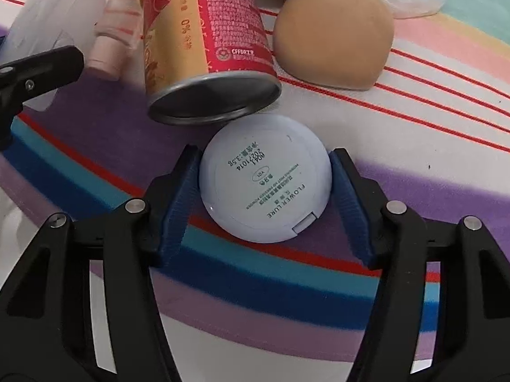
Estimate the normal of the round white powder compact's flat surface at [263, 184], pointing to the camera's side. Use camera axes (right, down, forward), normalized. x=-0.08, y=0.06, z=-0.99
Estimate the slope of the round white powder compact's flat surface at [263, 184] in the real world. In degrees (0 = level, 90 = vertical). 2°.
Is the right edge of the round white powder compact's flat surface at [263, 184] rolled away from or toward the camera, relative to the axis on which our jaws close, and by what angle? 3° toward.
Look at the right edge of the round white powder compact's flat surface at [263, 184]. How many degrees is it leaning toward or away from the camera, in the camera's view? 3° toward.
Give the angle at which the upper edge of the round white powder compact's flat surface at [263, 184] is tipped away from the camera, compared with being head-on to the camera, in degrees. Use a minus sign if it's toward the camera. -2
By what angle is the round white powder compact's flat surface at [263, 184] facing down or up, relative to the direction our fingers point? 34° up.
